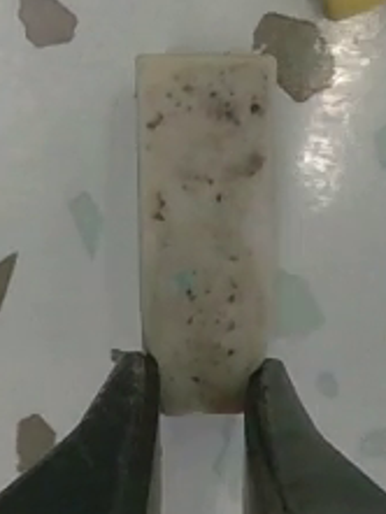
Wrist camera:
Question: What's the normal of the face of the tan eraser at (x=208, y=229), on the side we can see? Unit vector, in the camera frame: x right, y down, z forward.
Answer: x=-0.05, y=-0.04, z=-1.00

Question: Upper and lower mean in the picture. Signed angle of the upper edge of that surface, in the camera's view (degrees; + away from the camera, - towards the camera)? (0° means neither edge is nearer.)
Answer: 4

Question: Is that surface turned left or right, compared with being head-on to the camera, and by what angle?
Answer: 2 degrees left

